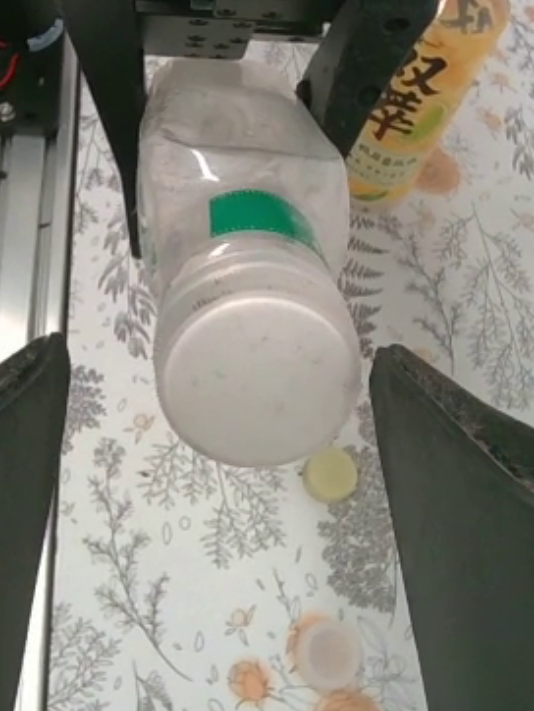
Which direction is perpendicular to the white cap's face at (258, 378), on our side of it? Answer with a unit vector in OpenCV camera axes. [0.08, 0.47, -0.88]
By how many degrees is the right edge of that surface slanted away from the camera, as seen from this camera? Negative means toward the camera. 5
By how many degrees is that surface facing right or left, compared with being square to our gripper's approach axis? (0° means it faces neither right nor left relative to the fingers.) 3° right.
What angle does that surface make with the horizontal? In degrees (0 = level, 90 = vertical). 50°.
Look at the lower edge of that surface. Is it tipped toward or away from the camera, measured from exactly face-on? Away from the camera.
